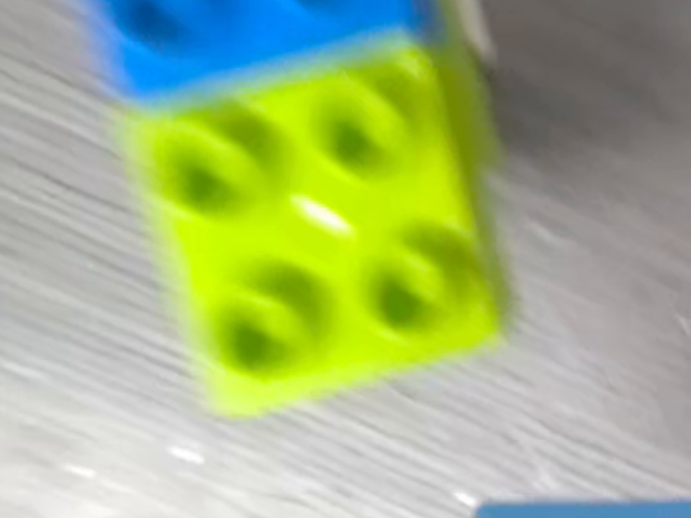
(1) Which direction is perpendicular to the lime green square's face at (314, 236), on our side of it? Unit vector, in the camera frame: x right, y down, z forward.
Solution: x=-0.22, y=0.16, z=-0.96
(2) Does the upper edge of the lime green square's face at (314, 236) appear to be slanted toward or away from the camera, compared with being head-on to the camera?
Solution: toward
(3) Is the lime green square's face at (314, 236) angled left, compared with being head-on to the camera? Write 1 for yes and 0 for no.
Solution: 1
